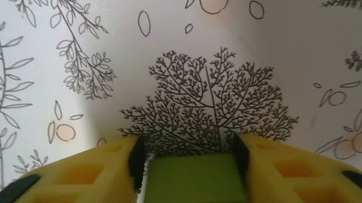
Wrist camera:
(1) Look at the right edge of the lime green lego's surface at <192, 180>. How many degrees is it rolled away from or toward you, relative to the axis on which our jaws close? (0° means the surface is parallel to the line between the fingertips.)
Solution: 0 degrees
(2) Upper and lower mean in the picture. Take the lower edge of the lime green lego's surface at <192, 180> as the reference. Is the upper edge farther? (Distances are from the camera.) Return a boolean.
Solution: True
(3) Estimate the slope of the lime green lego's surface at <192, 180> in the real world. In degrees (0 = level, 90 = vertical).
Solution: 89 degrees
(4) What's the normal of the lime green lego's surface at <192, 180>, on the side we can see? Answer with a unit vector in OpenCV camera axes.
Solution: [-0.02, -0.84, -0.54]
